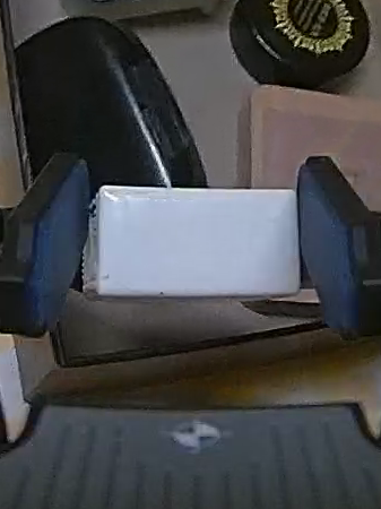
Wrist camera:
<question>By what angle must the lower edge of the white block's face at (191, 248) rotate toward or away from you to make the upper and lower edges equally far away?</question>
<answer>turn it 2° toward me</answer>
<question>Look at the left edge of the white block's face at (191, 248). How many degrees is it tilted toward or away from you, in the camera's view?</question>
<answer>4° toward me</answer>
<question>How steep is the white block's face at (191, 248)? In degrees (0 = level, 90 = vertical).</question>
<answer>21°</answer>
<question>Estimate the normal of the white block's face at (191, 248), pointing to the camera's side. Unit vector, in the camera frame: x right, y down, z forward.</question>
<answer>(0.07, 0.04, -1.00)</answer>
